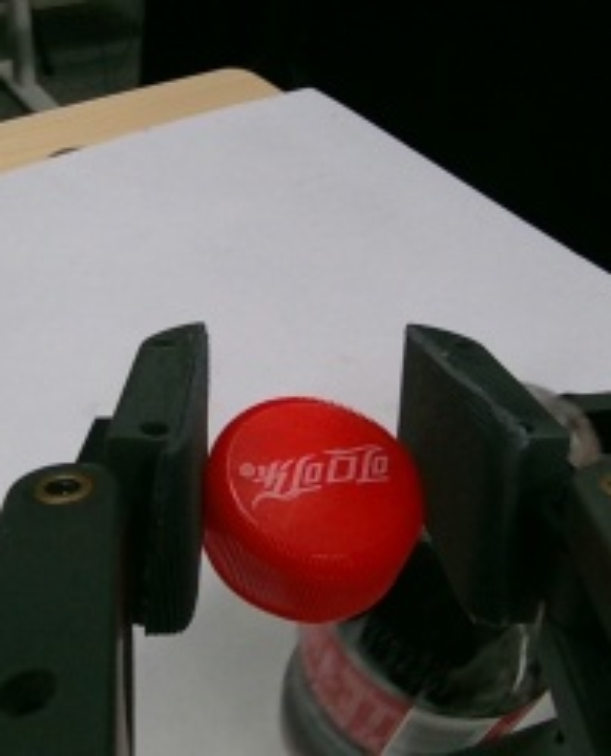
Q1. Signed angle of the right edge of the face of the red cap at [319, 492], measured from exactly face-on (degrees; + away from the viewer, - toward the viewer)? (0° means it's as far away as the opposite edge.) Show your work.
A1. Normal (right, down, forward): x=0.17, y=-0.65, z=-0.74
Result: 13

